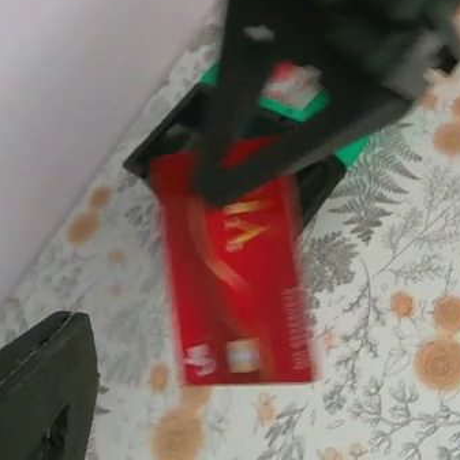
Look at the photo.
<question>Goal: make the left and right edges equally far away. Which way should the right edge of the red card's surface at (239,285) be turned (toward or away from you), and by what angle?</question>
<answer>Turn it 24 deg away from me</answer>
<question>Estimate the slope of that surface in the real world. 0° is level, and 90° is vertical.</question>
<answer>34 deg</answer>
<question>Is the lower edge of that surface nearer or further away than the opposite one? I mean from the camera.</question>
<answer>Further away</answer>
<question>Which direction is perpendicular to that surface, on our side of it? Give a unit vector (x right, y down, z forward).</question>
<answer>x=-0.42, y=0.09, z=-0.90</answer>
